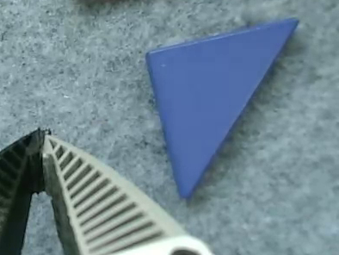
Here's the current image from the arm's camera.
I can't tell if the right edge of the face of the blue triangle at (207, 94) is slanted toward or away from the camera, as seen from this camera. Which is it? Away from the camera
